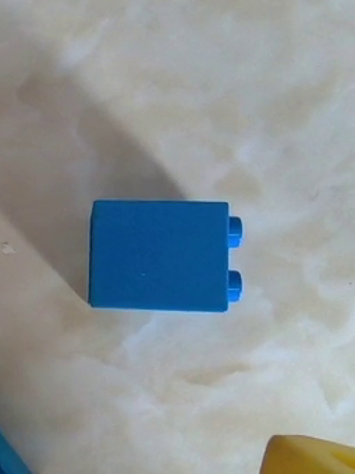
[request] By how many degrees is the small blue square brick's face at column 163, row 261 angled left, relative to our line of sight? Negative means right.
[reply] -9
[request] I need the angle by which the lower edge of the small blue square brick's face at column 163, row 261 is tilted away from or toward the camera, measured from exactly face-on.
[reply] toward the camera by 4 degrees
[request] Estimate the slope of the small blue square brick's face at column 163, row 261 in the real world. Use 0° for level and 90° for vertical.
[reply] 0 degrees
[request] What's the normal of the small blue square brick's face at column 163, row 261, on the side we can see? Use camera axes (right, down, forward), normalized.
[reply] x=0.18, y=-0.11, z=-0.98
